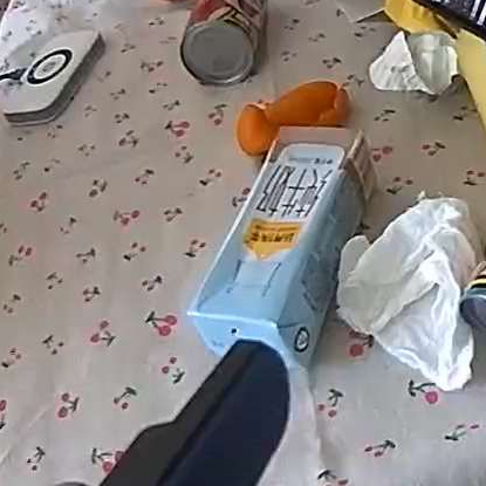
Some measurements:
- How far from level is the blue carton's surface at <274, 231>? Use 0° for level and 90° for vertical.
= 2°
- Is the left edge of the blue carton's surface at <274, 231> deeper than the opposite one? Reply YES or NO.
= YES
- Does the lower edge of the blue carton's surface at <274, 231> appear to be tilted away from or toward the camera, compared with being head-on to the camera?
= Toward the camera
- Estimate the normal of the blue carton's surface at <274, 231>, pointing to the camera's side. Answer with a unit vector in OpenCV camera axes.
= x=-0.35, y=-0.66, z=-0.66
